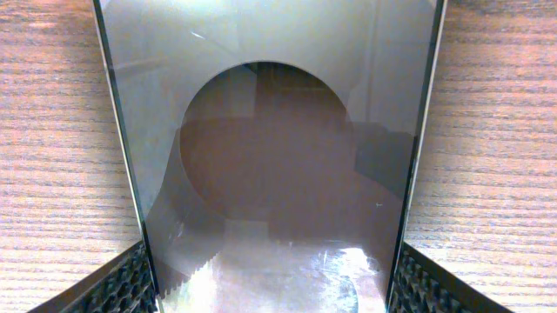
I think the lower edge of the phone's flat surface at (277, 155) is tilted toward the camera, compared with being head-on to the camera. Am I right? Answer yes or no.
No

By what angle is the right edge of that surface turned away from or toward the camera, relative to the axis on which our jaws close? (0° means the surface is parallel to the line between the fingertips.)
0 degrees

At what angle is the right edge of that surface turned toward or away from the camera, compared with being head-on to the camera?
1 degree toward the camera

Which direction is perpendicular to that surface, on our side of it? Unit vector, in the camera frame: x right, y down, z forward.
[-0.01, 0.33, -0.94]

